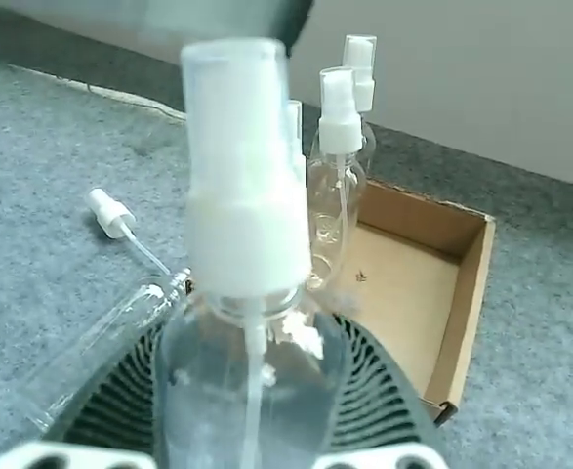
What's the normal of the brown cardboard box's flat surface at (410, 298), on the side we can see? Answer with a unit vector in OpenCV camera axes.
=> (0.07, -0.72, -0.69)
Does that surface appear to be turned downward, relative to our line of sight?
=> no
